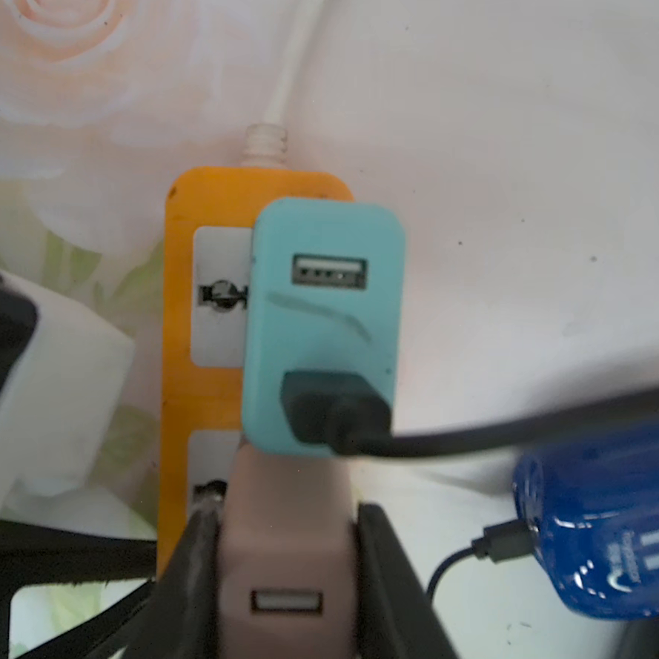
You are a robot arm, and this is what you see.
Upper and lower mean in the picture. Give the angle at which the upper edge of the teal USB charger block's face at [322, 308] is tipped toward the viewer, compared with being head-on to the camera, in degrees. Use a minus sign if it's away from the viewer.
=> 2
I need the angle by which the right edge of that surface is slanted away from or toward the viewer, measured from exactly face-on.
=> 4 deg away
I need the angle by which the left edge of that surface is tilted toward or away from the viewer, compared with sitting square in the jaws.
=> 0 deg
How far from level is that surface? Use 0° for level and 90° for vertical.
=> 12 deg
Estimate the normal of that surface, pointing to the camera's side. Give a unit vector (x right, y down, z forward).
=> x=0.08, y=0.07, z=-0.99
